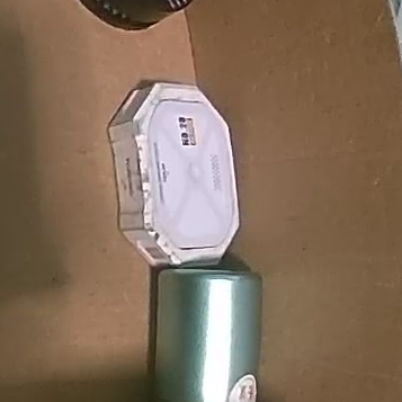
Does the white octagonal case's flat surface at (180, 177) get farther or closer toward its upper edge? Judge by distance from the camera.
farther
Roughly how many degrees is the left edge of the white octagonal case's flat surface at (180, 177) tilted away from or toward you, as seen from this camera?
toward me by 39°
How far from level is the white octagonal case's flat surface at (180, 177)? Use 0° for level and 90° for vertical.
3°
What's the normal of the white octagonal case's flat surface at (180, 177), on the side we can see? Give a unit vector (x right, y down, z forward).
x=0.65, y=-0.09, z=-0.76
